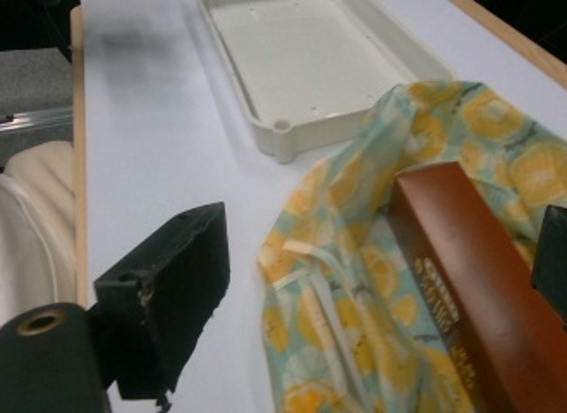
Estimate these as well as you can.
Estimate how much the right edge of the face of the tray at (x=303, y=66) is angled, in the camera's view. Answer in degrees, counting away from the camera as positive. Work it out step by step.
Normal (right, down, forward): x=-0.07, y=-0.63, z=-0.78
Result: -1
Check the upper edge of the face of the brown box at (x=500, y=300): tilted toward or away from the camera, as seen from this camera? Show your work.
Normal (right, down, forward): x=-0.11, y=-0.61, z=-0.79
Result: Away.
